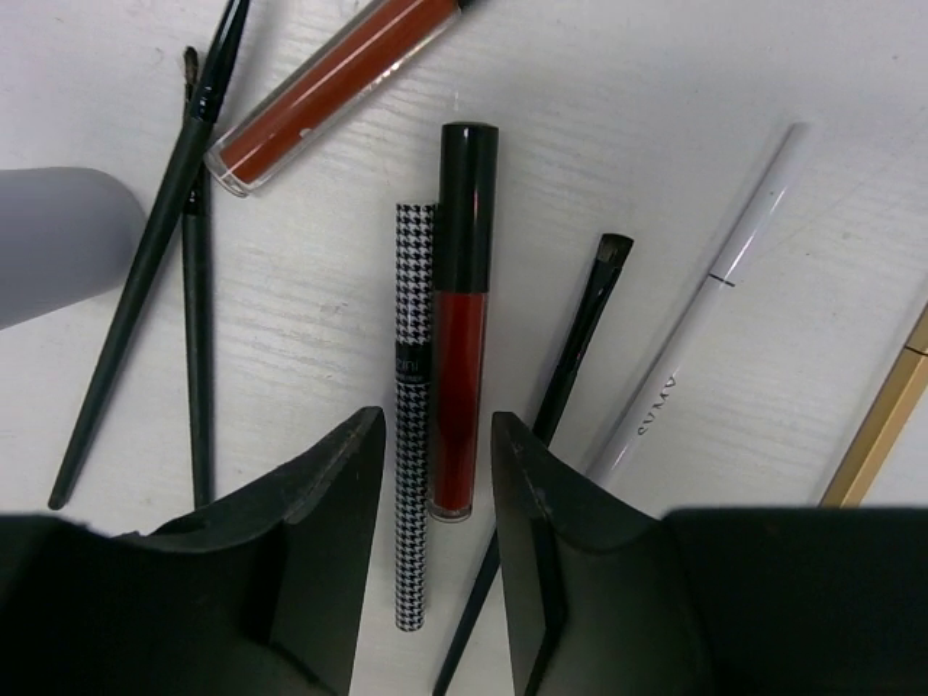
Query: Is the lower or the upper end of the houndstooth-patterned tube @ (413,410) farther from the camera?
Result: The lower end
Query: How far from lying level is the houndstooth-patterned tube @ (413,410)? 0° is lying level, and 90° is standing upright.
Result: 2°
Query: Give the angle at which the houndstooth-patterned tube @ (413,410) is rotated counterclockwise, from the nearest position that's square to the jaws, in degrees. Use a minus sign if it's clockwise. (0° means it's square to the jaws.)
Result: -3
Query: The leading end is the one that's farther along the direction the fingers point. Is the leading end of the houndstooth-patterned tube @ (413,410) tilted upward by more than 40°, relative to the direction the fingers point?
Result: Yes
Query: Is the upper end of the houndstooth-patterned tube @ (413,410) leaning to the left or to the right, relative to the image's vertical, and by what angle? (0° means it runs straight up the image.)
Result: To the right by 1°
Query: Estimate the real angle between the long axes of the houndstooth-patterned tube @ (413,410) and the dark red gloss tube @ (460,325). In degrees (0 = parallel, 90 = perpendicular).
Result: 1°
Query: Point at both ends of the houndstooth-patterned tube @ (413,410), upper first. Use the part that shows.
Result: (417,204) and (409,630)
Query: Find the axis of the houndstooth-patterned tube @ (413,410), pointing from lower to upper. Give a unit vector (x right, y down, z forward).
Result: [0.05, -0.93, -0.35]
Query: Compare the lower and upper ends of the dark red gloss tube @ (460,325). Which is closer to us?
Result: The upper end
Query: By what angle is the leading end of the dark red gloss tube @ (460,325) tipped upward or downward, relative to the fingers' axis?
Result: Upward by 60°
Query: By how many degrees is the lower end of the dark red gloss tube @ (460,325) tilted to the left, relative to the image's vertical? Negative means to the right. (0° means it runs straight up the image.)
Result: 3
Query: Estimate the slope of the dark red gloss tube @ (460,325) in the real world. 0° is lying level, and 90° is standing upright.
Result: 2°
